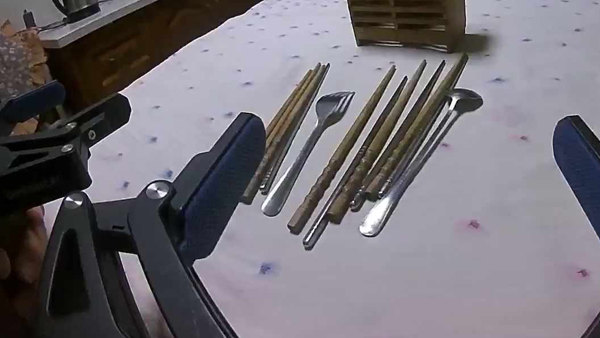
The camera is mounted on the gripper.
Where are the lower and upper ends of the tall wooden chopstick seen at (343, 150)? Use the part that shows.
(291, 232) and (395, 66)
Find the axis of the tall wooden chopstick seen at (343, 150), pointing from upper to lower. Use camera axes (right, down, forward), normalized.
[-0.48, 0.67, -0.57]
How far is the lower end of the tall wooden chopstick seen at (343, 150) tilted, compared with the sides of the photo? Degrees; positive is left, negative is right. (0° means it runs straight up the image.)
32
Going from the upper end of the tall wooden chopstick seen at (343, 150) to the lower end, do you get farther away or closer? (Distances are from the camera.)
closer
